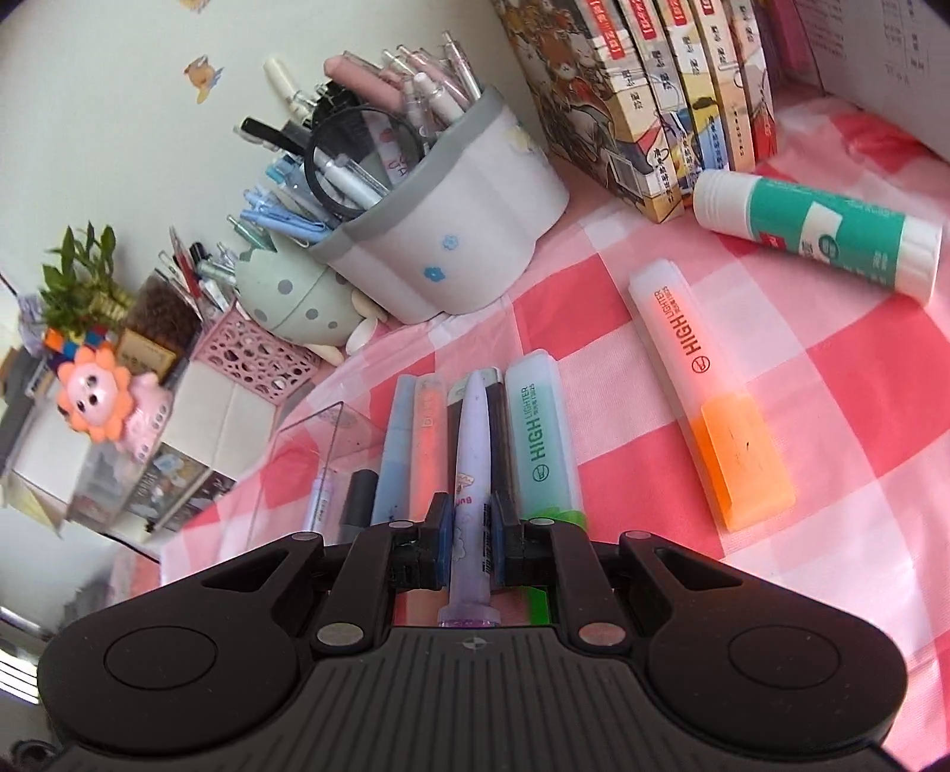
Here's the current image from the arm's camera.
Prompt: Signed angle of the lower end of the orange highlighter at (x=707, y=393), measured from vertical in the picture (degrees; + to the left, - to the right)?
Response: -26

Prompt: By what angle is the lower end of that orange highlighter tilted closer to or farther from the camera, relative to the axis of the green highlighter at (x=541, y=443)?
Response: 0°

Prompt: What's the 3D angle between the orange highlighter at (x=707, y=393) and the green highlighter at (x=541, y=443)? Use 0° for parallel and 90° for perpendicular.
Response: 3°

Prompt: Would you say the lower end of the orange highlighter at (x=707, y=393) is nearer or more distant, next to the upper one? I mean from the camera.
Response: nearer

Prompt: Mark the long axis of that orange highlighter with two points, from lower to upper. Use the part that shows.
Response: (x=761, y=522) and (x=640, y=270)

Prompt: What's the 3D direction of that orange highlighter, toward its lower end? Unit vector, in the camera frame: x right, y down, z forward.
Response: (0.08, 0.75, -0.66)

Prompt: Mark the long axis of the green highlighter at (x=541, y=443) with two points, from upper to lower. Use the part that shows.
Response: (x=527, y=352) and (x=552, y=534)

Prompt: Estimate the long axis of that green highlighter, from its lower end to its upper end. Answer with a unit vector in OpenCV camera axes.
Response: (-0.04, -0.78, 0.63)

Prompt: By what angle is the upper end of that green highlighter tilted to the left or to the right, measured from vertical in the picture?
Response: 8° left

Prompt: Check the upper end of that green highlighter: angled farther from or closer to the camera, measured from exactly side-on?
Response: farther

